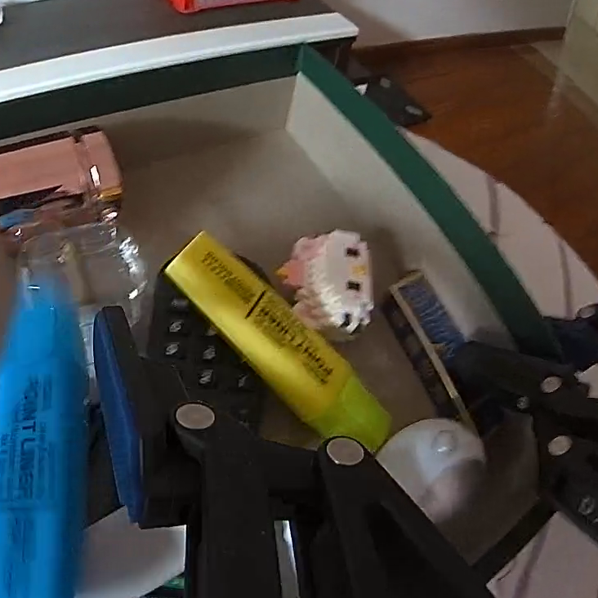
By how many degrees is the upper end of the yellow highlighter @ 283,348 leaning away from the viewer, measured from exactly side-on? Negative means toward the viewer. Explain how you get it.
Ends: upper 183,248; lower 378,448
Axis, lower to upper (right, down, forward): [-0.71, -0.69, -0.16]
Result: -13

